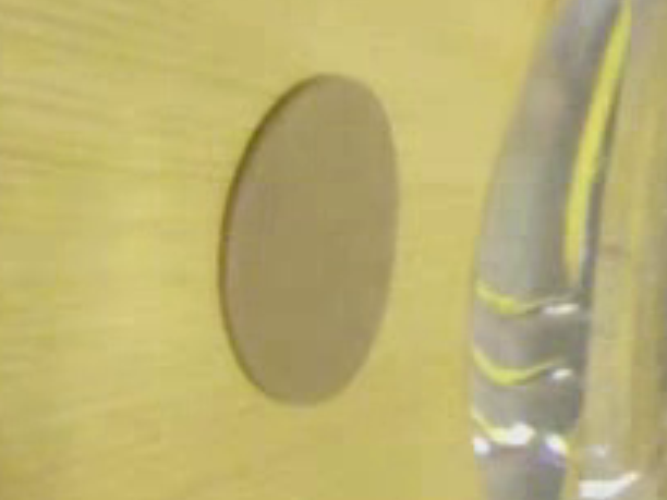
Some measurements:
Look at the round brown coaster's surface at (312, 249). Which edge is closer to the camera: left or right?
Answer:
left
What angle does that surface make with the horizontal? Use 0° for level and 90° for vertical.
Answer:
0 degrees
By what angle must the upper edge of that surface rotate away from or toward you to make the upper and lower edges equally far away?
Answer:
turn it away from me by 6 degrees
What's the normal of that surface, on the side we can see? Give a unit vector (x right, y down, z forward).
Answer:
x=0.83, y=0.06, z=-0.55
